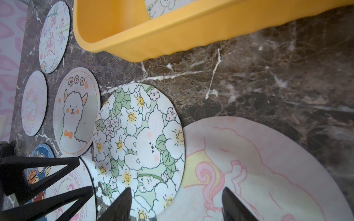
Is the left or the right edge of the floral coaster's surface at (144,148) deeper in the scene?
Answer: left
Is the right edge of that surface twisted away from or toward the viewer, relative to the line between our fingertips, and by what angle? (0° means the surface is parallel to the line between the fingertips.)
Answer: 26° toward
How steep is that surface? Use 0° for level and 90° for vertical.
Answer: 0°
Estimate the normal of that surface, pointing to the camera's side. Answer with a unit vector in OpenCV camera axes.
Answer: (-0.43, -0.07, -0.90)
